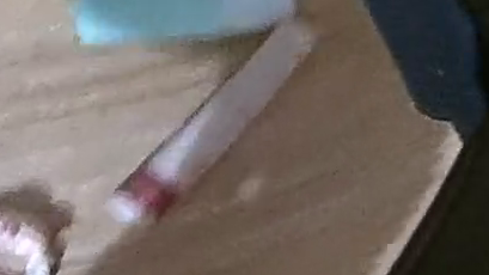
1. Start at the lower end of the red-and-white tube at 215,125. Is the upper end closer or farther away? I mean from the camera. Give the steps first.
Ends: upper 305,23; lower 118,220
Axis, lower to upper (right, down, forward): [0.58, -0.71, 0.41]
Result: farther away
